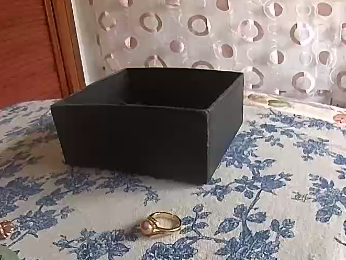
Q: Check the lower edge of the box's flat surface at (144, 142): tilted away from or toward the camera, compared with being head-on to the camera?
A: Away from the camera.
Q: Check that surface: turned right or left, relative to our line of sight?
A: Left.
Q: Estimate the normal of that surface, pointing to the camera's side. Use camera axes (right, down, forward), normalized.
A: (-0.37, 0.38, -0.85)
